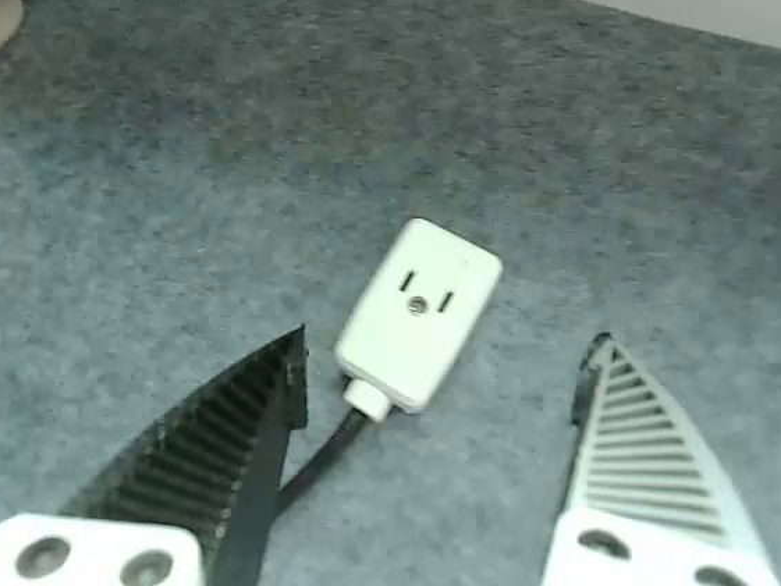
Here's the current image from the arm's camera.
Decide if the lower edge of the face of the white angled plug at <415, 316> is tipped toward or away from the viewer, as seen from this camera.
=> Toward
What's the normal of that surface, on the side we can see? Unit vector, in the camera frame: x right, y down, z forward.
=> (-0.05, -0.27, -0.96)
